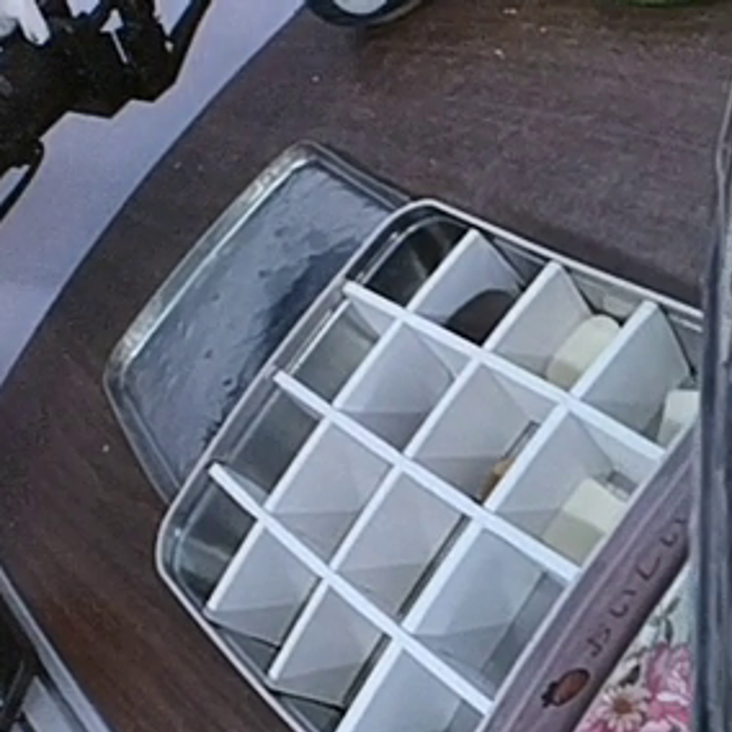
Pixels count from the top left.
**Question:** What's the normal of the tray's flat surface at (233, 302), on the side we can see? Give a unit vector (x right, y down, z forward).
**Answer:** (-0.55, -0.53, -0.65)

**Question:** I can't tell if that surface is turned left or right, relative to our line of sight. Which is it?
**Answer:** left

